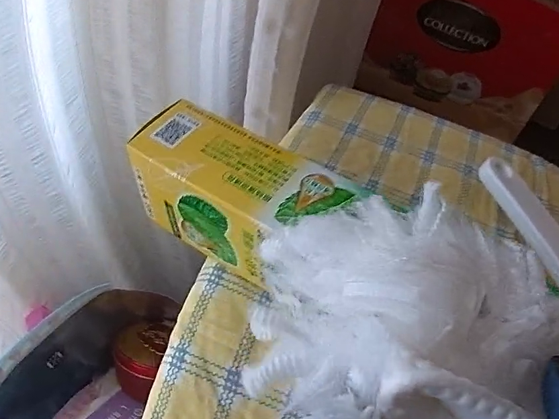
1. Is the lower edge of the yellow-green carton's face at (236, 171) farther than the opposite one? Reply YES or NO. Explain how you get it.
Normal (right, down, forward): x=0.00, y=-0.61, z=-0.79
Result: NO
